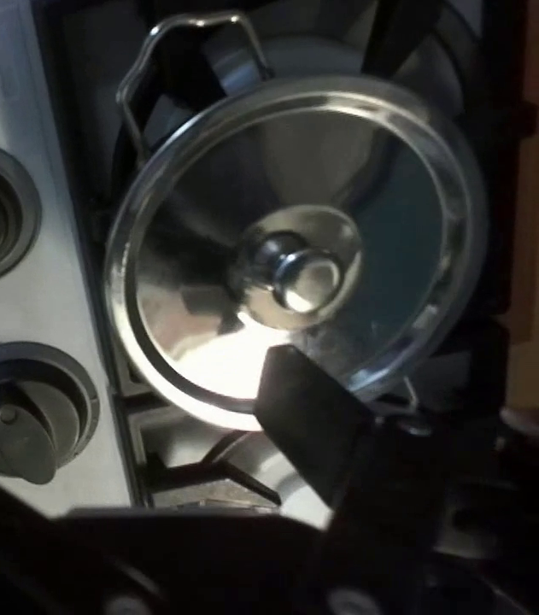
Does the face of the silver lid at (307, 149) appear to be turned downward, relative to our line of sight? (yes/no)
yes
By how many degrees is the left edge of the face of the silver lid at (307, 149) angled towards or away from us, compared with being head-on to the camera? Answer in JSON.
{"direction": "towards", "degrees": 27}
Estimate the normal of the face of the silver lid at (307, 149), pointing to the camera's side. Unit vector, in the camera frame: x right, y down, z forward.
x=0.40, y=0.40, z=-0.83
